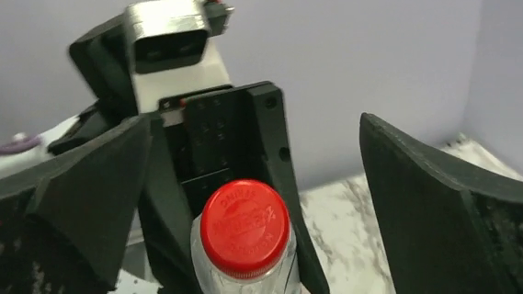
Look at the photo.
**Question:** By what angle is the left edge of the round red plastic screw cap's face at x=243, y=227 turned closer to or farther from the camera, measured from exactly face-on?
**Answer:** 6 degrees closer

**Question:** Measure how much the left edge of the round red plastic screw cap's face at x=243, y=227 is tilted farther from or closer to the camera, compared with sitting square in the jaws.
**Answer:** 11 degrees closer

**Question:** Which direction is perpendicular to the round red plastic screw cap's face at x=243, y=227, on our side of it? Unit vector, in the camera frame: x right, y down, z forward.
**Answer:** x=0.16, y=-0.29, z=-0.95

